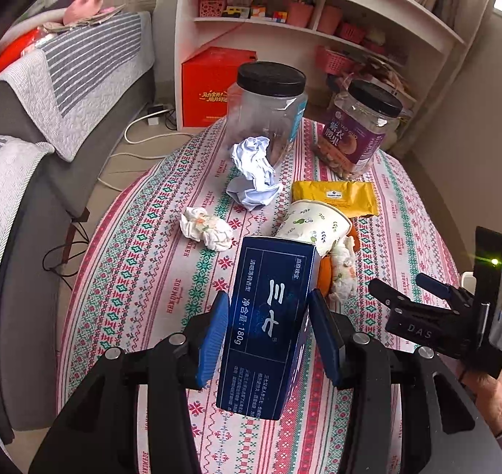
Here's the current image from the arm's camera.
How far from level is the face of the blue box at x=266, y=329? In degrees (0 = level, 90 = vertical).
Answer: 24°.
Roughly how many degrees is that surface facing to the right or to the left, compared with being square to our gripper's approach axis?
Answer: Left by 10°.
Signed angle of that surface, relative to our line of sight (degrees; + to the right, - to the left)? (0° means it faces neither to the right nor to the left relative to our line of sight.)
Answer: -9
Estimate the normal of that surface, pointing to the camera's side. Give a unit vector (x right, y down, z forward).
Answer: (-0.22, -0.26, -0.94)
